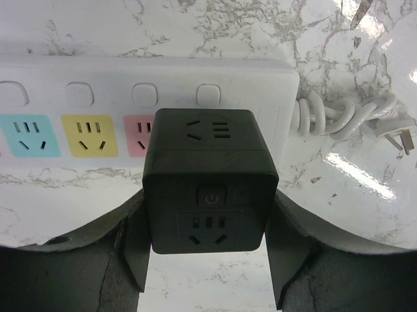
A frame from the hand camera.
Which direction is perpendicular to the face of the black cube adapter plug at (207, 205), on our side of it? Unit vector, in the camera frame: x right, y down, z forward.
(0.05, 0.56, -0.82)
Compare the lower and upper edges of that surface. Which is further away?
Lower.
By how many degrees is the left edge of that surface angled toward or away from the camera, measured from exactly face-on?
Toward by 4°.
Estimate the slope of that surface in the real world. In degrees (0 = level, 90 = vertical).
2°.
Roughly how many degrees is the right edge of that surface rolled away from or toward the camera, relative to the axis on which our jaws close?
Away by 4°.
